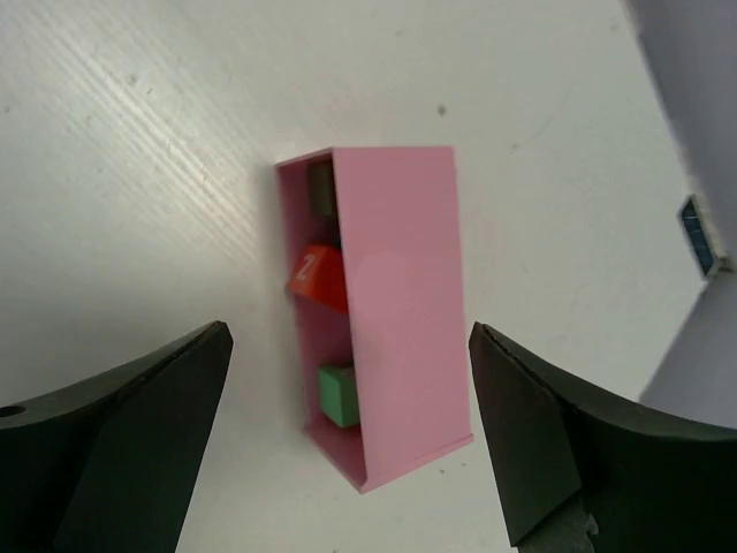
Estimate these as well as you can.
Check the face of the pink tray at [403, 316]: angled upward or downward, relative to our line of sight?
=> down
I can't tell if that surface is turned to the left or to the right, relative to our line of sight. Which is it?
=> right
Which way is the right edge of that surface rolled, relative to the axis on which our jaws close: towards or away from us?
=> away
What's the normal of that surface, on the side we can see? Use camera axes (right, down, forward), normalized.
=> (0.50, 0.12, -0.86)
